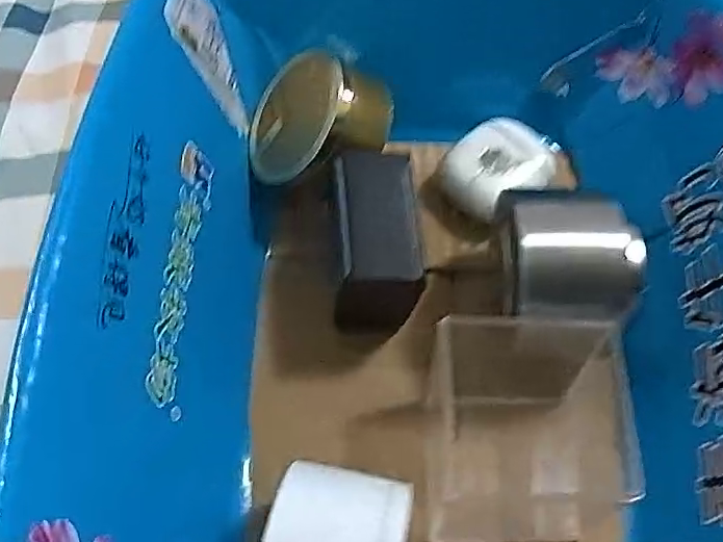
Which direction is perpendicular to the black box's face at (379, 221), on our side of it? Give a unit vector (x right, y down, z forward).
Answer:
x=0.09, y=-0.34, z=-0.94
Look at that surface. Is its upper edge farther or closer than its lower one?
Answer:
farther
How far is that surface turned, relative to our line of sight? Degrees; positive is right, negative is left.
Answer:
7
